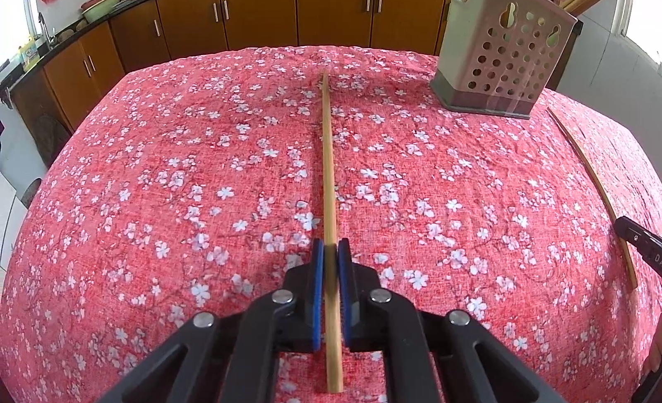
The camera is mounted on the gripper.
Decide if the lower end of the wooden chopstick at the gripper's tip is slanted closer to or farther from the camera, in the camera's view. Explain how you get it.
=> Ends: lower (335,393); upper (325,70)
Axis, upper to lower (right, down, forward): x=0.03, y=0.81, z=-0.58
Result: Closer.
